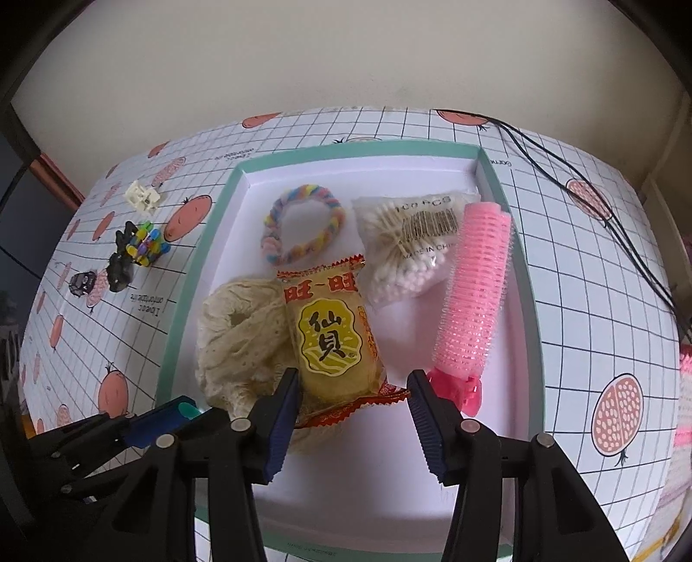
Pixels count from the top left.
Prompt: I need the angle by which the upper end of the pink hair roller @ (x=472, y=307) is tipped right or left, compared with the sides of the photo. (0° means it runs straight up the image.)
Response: right by 11 deg

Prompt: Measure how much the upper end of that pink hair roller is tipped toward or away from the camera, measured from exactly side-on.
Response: away from the camera by 5 deg

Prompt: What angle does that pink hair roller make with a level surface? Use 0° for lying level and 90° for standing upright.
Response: 21 deg

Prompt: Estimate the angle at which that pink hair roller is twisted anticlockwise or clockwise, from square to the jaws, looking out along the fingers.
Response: clockwise by 13 deg

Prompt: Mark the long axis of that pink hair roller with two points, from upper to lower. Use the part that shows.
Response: (x=487, y=201) and (x=444, y=410)

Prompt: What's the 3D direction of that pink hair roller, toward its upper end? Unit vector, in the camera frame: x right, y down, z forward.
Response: (0.22, -0.97, 0.07)

